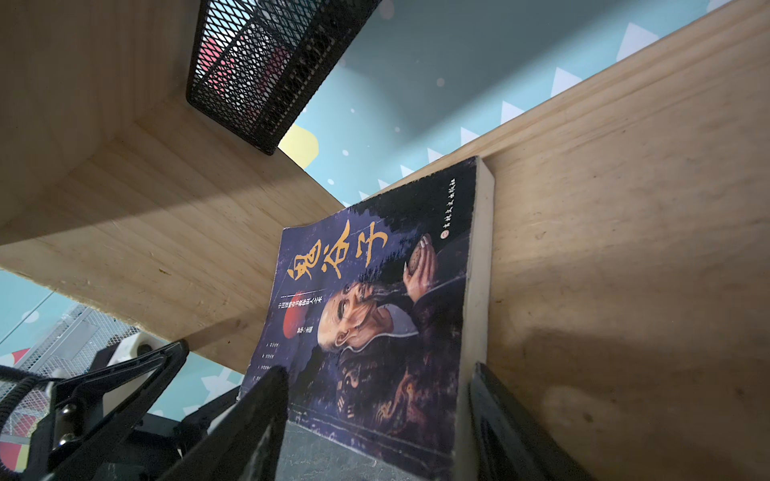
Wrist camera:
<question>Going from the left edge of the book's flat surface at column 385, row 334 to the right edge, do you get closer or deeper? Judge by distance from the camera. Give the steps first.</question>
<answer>Normal (right, down, forward): x=-0.65, y=-0.47, z=-0.59
Result: Closer.</answer>
